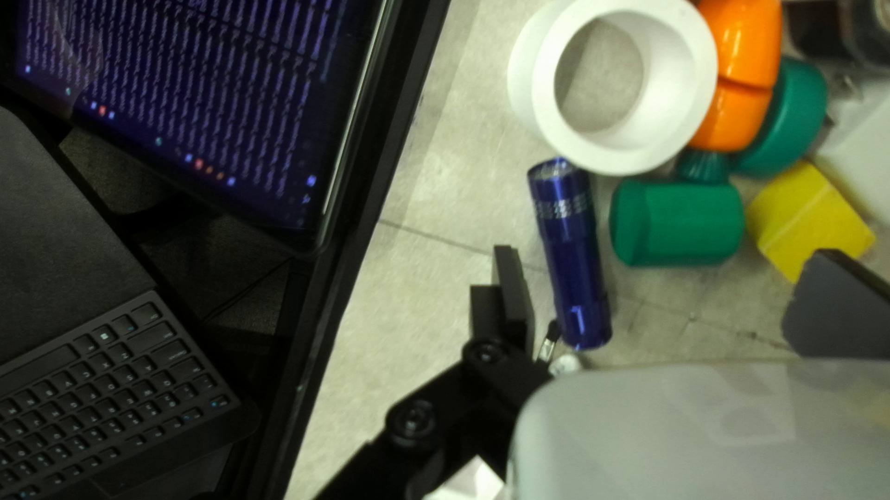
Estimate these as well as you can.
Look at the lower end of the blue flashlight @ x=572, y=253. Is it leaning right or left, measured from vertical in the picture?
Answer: Right
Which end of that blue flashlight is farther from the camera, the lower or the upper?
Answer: Lower
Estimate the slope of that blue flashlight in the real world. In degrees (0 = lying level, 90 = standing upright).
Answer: 2°
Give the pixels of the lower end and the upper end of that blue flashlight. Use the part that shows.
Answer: x=589, y=350 and x=556, y=158
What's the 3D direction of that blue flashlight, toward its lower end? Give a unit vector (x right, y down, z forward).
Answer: x=0.26, y=0.87, z=0.41
